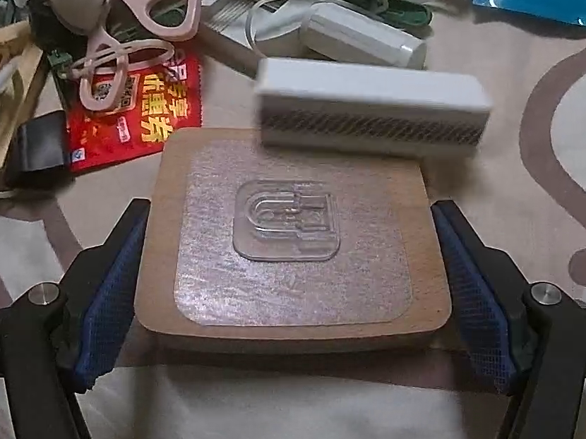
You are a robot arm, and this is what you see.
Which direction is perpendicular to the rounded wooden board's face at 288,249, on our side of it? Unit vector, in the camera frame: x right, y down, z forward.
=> [0.02, -0.38, -0.92]
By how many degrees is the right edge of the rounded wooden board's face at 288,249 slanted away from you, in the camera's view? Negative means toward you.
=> 1
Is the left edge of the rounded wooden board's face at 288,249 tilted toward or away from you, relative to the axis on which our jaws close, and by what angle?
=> 0 degrees
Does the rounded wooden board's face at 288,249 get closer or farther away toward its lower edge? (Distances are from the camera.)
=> Closer
